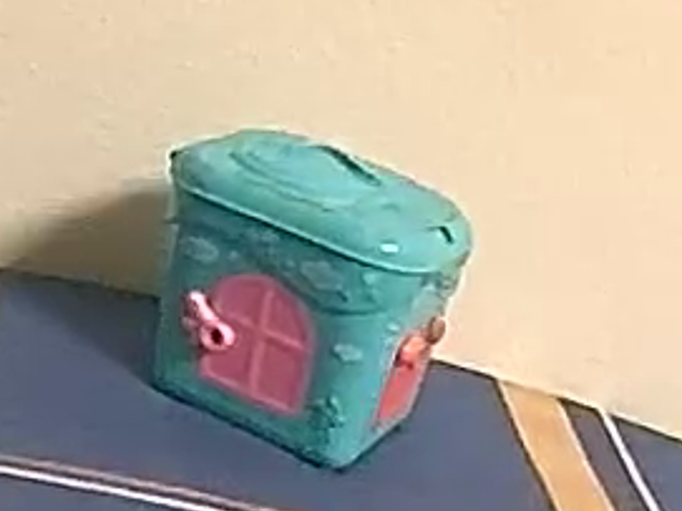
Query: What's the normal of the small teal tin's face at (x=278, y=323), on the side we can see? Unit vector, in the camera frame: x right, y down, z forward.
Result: (-0.39, 0.28, -0.88)
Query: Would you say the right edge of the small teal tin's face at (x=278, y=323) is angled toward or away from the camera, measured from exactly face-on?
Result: Toward
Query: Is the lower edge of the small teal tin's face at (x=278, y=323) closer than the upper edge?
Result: Nope
